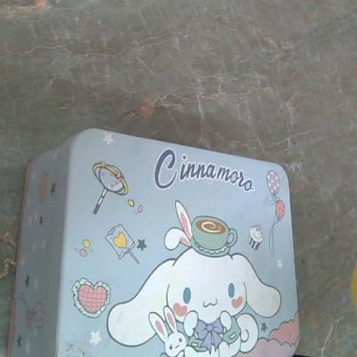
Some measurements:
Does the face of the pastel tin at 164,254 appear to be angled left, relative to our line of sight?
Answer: No
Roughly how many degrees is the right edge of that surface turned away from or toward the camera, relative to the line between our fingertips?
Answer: Away from the camera by 39 deg
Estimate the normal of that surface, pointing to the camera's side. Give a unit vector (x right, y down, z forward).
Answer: x=0.64, y=-0.11, z=-0.76
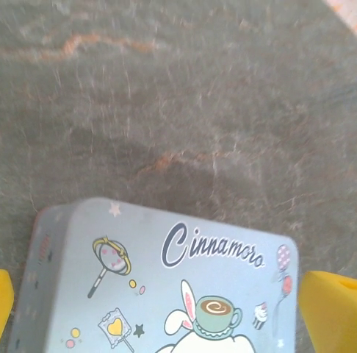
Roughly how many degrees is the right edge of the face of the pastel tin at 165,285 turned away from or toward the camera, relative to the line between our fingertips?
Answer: Away from the camera by 35 deg
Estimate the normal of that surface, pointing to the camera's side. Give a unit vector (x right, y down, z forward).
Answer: x=0.63, y=-0.09, z=-0.77
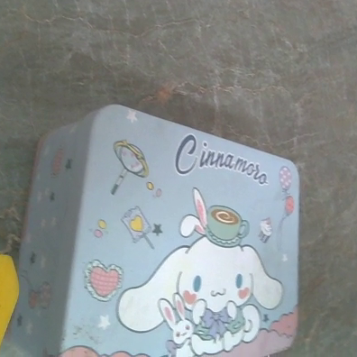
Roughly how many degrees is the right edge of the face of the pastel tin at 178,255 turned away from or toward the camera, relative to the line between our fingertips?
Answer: Away from the camera by 44 deg
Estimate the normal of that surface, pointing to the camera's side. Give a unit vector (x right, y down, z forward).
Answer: x=0.66, y=-0.04, z=-0.75
